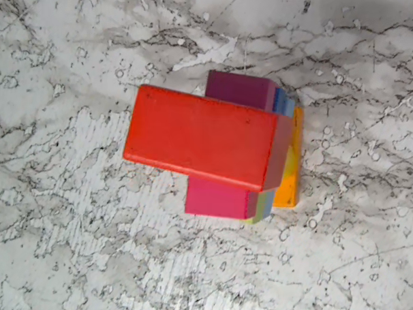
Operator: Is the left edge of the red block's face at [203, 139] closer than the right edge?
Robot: no
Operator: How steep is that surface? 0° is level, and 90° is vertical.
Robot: 1 degree
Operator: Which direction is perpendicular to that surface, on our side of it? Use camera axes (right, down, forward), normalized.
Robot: (-0.40, -0.01, -0.92)
